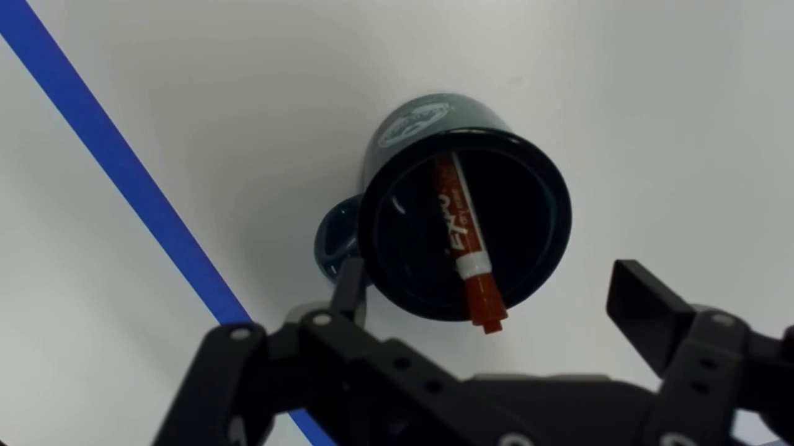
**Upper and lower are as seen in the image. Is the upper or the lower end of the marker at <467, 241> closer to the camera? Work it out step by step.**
Ends: upper <441, 153>; lower <493, 332>
Axis, lower to upper (right, down, forward): (-0.23, -0.94, 0.26)
Result: the lower end

